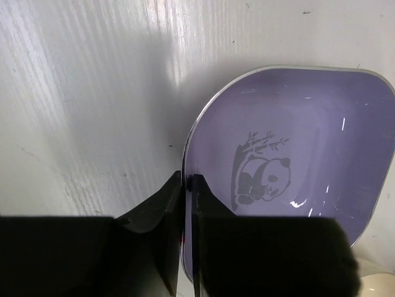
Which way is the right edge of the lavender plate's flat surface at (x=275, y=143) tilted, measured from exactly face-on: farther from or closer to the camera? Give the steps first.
Normal (right, down, forward): x=0.21, y=0.36, z=-0.91
Result: Farther.

